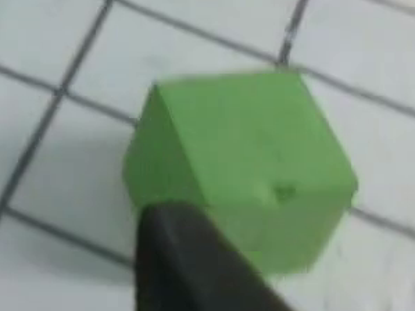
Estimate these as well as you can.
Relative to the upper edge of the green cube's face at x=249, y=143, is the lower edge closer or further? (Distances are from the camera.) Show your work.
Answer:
Normal (right, down, forward): [0.24, -0.60, -0.76]
Result: Closer.
